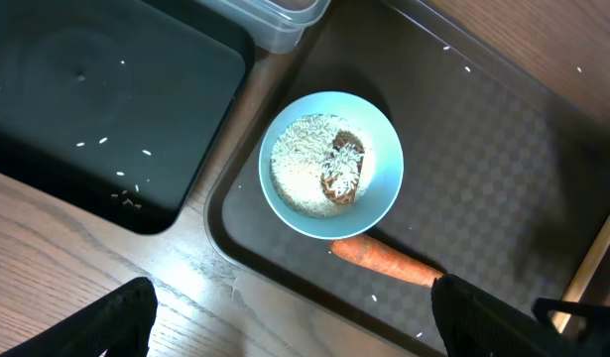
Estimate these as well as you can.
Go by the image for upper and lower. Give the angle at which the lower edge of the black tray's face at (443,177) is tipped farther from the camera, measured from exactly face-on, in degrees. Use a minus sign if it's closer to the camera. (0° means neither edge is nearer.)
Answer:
2
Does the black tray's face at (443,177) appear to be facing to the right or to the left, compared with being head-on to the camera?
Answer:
Right.
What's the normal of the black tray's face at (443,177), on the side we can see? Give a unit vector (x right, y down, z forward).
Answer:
[0.15, 0.04, -0.99]
